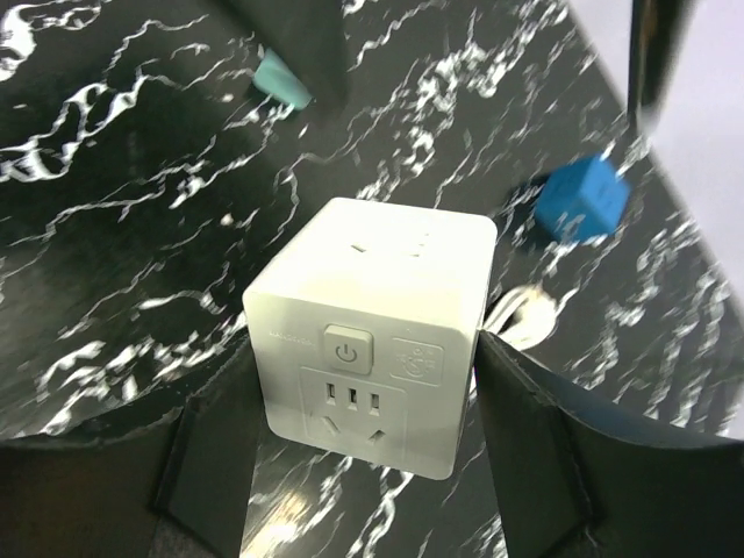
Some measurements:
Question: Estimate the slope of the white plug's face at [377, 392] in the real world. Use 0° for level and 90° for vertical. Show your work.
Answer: Normal (right, down, forward): x=-0.25, y=0.50, z=-0.83
Up: x=0.48, y=-0.13, z=-0.87
Result: 58 degrees

